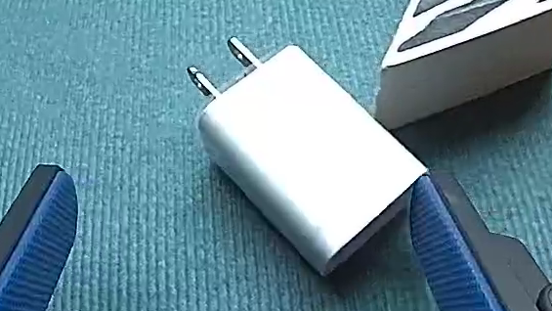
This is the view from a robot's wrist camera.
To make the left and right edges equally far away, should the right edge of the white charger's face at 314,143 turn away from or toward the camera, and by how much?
0 deg.
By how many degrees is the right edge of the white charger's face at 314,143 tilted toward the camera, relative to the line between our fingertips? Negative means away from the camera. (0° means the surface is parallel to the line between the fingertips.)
7
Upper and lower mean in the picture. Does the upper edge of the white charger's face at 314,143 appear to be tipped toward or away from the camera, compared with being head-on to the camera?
Away.
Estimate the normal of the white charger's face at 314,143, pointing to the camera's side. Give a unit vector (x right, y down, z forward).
(-0.06, -0.41, -0.91)
